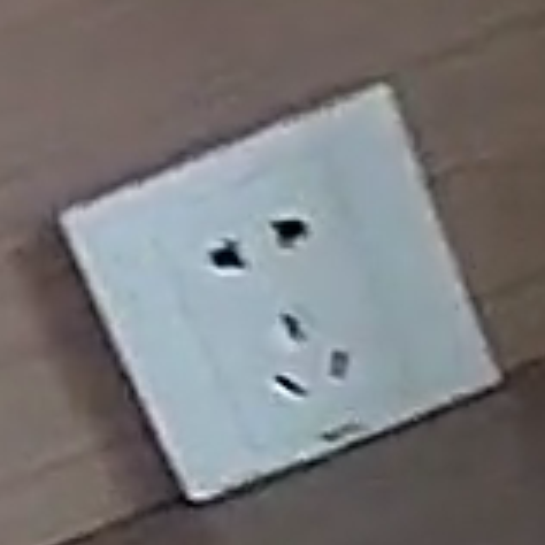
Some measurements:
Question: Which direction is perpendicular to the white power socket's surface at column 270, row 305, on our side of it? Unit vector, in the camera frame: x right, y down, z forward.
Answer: x=0.03, y=0.36, z=-0.93

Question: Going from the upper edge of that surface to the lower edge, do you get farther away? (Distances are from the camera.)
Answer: Yes

